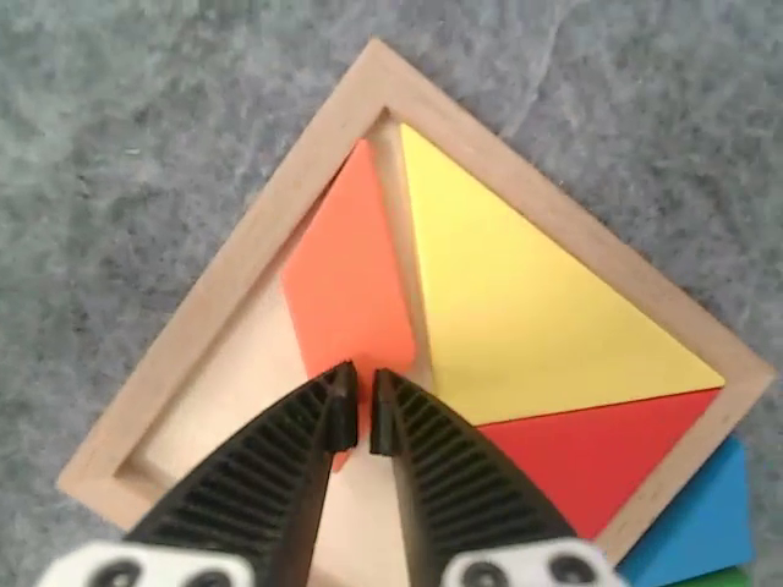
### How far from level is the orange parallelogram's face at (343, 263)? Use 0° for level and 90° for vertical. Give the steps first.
Normal (right, down, forward): [-0.04, 0.24, -0.97]
Up: [0.08, 0.19, -0.98]
Result: 8°

